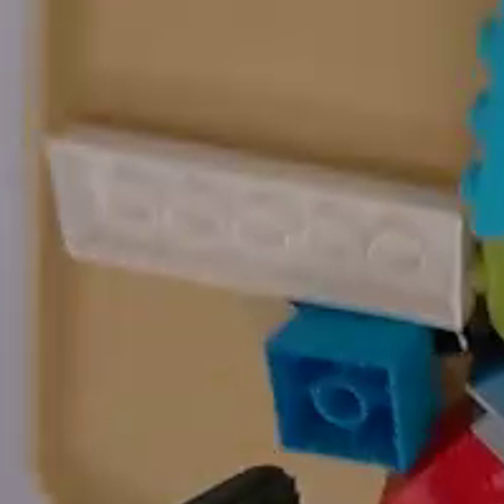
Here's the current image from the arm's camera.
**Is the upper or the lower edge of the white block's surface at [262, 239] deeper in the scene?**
The lower edge.

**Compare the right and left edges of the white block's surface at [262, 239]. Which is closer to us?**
The right edge.

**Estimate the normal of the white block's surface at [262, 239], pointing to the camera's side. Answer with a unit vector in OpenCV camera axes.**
x=-0.53, y=0.47, z=-0.71

